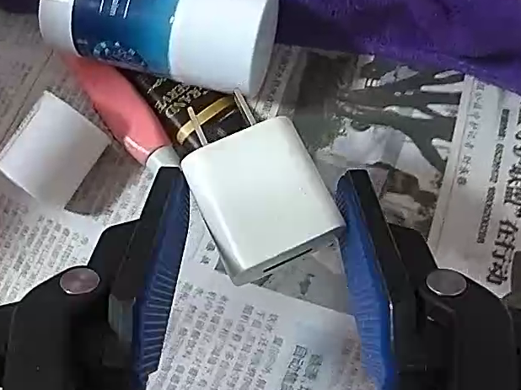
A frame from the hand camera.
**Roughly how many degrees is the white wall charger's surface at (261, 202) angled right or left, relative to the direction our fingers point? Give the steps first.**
Normal (right, down, forward): x=-0.08, y=-0.21, z=-0.98
Fingers: x=0.00, y=-0.51, z=0.86
Result: 6° left

